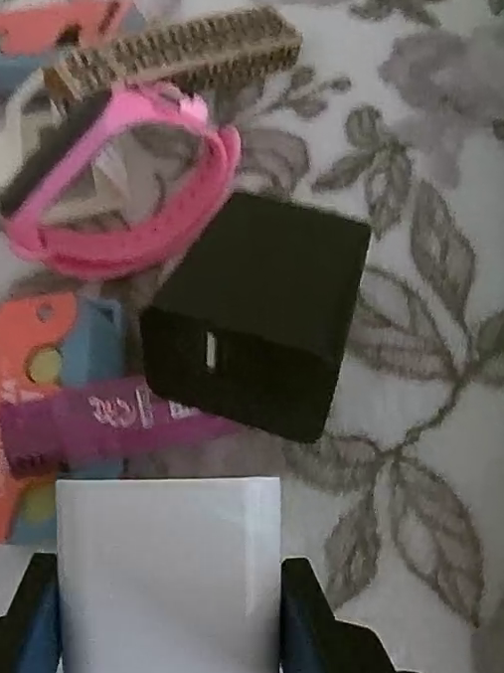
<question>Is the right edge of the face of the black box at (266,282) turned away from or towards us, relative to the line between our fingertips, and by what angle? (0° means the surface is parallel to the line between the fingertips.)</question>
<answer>Towards us by 3 deg</answer>
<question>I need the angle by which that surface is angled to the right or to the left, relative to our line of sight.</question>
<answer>To the right by 7 deg</answer>
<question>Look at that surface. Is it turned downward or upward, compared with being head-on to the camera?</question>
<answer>Upward</answer>
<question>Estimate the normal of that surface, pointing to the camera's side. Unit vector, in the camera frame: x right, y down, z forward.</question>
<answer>[0.06, -0.69, -0.72]</answer>
